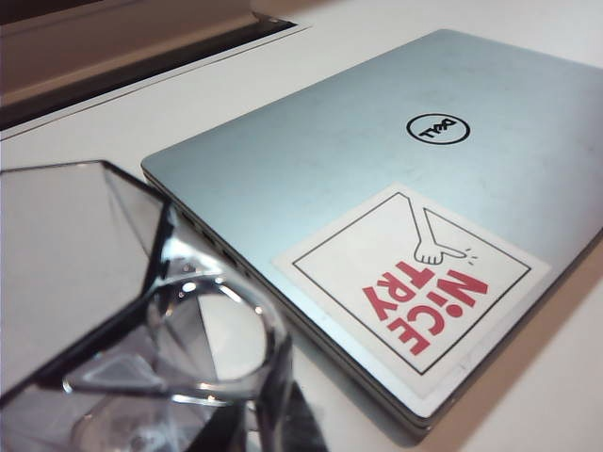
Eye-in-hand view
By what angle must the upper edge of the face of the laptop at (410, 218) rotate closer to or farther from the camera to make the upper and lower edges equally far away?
turn it closer to the camera by 49°
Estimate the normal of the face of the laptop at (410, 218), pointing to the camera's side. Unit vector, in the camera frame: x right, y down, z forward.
x=-0.07, y=-0.73, z=-0.68
